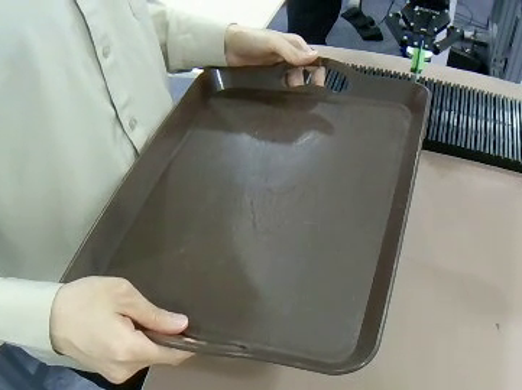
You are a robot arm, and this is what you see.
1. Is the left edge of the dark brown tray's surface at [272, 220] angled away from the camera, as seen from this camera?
yes
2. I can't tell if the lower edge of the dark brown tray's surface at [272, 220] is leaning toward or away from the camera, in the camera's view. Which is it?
toward
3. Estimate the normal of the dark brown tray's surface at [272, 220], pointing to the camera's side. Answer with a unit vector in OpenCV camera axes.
[-0.17, -0.67, -0.72]
